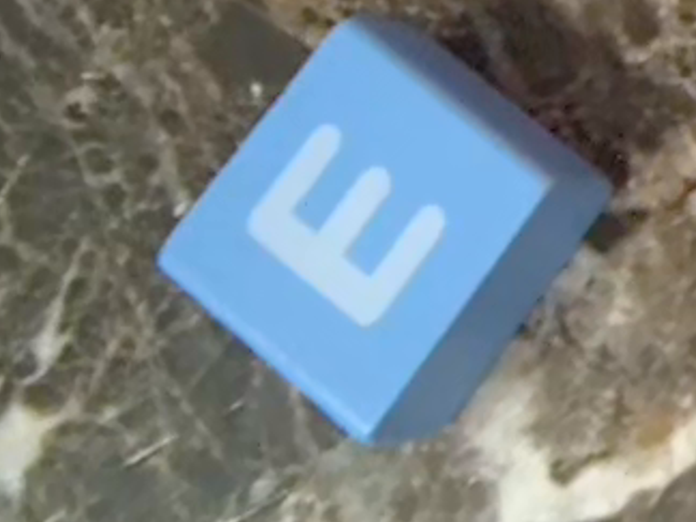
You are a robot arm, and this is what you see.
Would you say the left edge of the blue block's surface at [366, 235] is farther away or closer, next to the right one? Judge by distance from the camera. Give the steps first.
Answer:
Normal (right, down, forward): [-0.51, -0.05, -0.86]
Result: farther away
